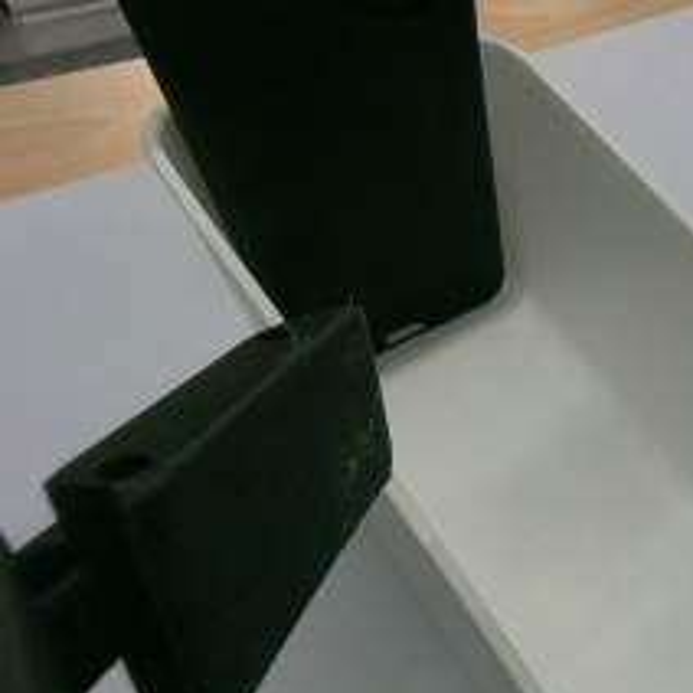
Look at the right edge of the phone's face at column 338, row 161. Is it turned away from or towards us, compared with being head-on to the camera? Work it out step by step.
Normal (right, down, forward): [0.39, 0.60, -0.69]
Result: Away

